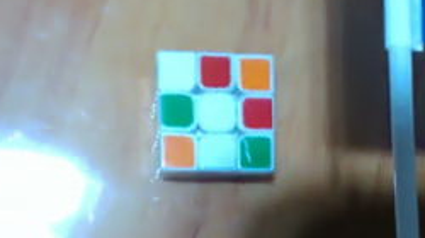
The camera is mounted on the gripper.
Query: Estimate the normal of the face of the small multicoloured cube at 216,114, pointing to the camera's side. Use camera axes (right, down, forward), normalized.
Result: (0.09, -0.11, -0.99)
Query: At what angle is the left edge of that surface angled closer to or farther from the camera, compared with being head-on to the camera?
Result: 6 degrees closer to the camera
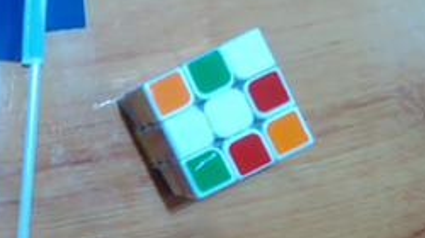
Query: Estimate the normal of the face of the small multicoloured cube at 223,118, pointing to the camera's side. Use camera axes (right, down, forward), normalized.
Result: (0.27, -0.05, -0.96)
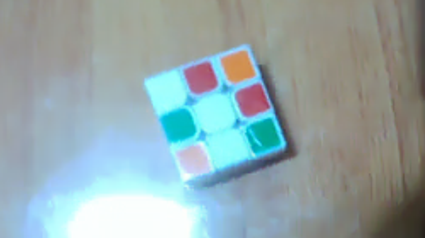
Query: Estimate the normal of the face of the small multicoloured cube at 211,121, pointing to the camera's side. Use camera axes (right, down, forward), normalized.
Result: (-0.05, -0.12, -0.99)
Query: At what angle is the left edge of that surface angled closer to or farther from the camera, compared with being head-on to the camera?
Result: 3 degrees farther from the camera
